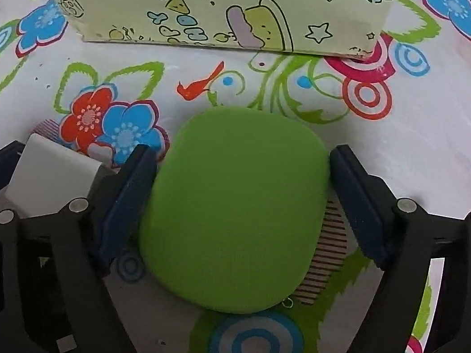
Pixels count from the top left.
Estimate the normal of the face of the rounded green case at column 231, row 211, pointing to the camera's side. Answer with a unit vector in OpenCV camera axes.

(0.00, -0.27, -0.96)

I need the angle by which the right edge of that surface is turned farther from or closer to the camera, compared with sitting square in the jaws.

1° farther

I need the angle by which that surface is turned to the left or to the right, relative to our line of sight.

1° left

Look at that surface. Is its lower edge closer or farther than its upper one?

closer

